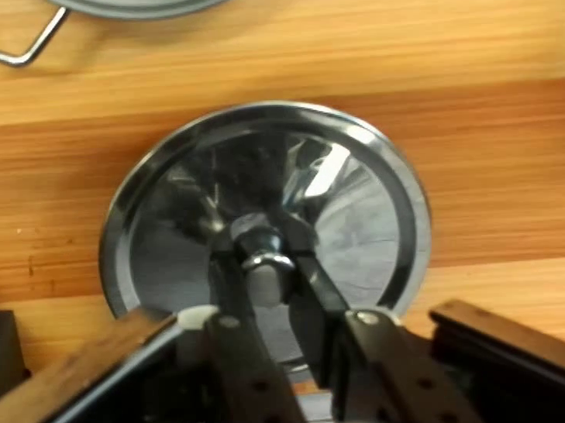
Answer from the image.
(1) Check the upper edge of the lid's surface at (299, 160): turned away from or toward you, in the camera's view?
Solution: toward
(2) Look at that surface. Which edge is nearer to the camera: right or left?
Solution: left
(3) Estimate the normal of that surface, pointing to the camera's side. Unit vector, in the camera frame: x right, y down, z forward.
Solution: (0.13, 0.38, -0.92)
